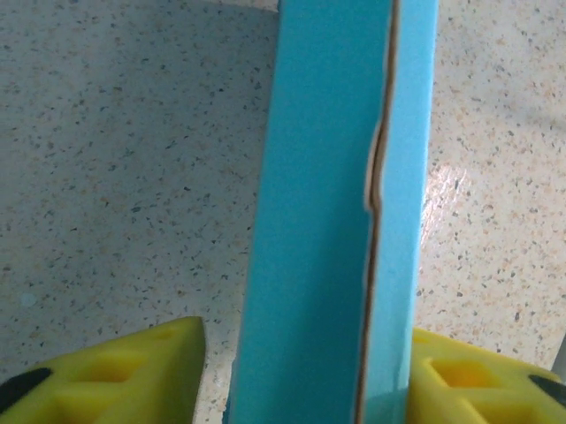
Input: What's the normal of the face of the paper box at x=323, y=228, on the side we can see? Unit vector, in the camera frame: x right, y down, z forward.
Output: [-0.17, -0.11, -0.98]
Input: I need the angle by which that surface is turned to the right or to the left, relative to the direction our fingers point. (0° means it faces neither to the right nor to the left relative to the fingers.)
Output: Left by 11 degrees
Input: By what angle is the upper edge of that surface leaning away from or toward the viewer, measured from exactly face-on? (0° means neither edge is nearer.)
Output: Away by 4 degrees
